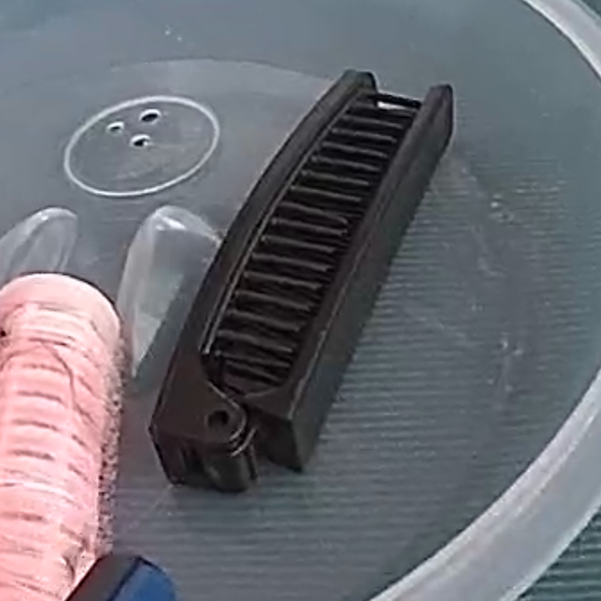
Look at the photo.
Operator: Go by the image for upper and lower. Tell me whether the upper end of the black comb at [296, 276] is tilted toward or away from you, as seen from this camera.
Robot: Away.
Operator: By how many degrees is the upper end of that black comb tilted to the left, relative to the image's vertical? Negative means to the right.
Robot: -26
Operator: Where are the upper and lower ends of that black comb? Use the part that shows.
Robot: [405, 62] and [195, 493]
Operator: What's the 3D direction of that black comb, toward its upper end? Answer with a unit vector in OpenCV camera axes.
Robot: x=0.34, y=-0.71, z=0.61
